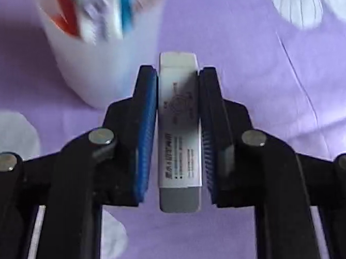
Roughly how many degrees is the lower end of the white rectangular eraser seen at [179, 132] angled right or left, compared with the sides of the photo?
2° right
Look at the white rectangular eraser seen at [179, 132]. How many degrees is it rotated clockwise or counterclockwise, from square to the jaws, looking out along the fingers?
3° counterclockwise
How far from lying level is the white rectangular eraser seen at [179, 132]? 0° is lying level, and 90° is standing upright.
17°
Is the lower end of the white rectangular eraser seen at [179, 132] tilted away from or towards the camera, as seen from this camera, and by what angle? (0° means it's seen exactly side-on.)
1° towards the camera
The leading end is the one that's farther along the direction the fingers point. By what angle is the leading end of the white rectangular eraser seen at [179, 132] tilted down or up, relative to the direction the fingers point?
49° up
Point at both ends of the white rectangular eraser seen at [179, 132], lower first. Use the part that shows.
[183, 213] and [176, 51]
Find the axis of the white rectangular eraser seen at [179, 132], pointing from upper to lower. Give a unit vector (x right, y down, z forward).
x=0.03, y=1.00, z=-0.02
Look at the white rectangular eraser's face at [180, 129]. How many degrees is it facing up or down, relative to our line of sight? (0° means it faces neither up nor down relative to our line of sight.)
2° up
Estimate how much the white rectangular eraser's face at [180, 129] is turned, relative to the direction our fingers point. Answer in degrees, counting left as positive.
-3
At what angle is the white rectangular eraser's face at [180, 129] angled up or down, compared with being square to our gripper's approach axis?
41° up
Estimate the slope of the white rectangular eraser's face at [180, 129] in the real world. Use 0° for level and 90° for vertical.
17°
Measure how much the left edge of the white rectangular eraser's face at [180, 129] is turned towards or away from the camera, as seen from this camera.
3° towards the camera
